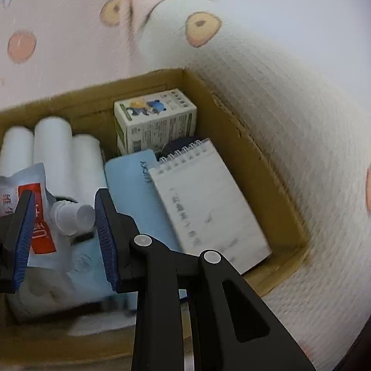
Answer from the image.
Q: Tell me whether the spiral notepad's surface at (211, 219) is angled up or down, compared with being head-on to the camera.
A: up
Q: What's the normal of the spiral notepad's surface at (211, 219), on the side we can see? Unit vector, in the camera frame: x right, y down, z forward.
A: x=0.04, y=-0.51, z=-0.86
